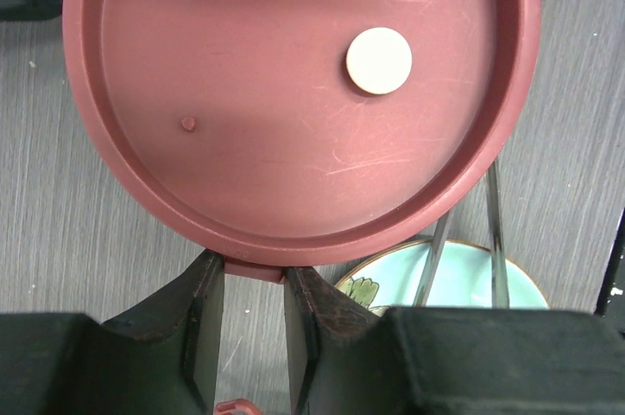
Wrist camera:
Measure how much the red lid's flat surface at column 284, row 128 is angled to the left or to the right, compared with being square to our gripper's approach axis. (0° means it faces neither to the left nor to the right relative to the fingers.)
0°

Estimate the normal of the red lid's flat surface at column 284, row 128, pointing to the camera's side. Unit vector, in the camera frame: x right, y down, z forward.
(0.14, 0.10, -0.98)

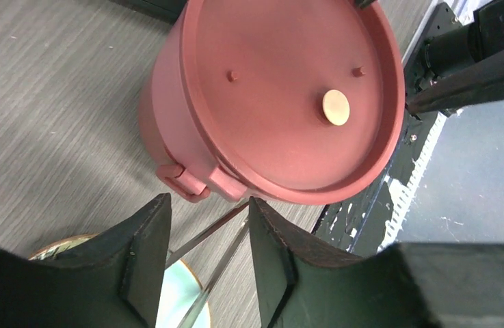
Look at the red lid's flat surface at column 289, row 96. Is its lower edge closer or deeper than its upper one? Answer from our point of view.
closer

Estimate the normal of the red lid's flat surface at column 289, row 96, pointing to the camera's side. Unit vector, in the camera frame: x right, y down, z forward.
(0.50, -0.07, -0.86)

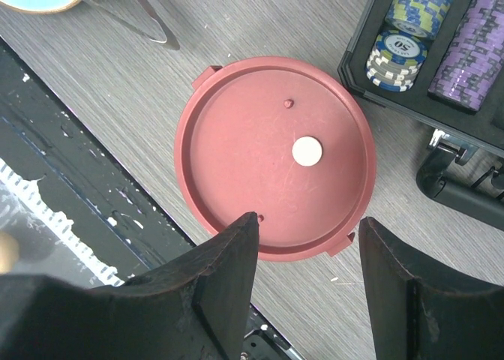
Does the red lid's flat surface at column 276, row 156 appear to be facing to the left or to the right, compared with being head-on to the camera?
left

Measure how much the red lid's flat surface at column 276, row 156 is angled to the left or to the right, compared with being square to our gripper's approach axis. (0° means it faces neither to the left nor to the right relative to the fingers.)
left by 12°

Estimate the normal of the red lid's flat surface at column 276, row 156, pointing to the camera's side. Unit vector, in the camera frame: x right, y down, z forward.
(-0.34, 0.22, -0.91)

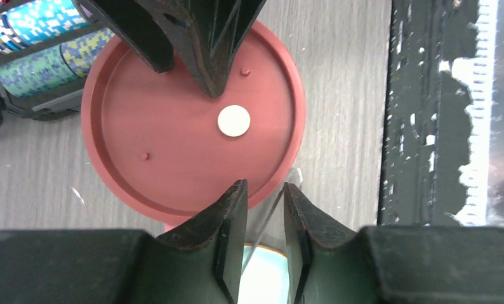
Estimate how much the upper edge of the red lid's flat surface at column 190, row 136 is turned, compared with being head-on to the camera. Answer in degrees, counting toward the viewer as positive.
-6

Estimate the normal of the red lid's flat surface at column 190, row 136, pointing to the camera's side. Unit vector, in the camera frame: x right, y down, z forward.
(-0.08, -0.05, -1.00)

